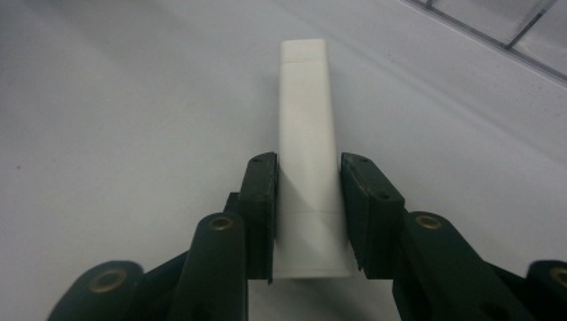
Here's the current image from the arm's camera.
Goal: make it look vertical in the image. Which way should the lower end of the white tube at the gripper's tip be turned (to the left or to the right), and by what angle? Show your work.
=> Ends: lower x=312, y=277; upper x=304, y=39
Result: turn it to the left by 2 degrees
